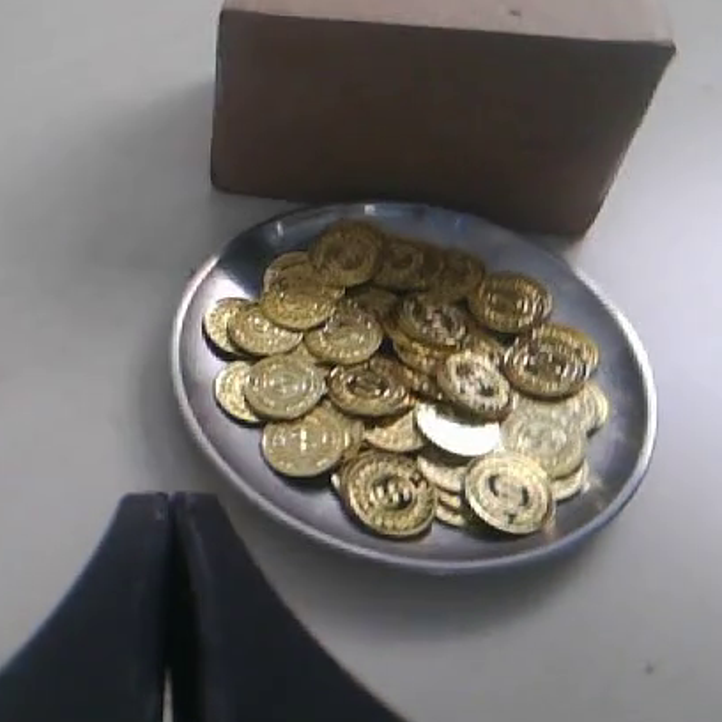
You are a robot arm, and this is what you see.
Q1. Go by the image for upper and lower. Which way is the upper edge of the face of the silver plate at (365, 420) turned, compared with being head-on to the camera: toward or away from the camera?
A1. Away from the camera.

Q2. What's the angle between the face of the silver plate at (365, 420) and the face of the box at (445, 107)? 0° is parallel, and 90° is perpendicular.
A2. 89 degrees.

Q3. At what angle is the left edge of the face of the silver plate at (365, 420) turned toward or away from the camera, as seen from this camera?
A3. Toward the camera by 11 degrees.

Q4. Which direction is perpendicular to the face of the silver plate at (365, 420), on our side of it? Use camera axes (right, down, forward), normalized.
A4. [0.15, -0.64, -0.76]

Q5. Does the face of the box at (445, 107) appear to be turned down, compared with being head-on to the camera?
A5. Yes.

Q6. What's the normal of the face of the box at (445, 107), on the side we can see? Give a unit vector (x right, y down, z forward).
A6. [-0.09, 0.74, -0.66]

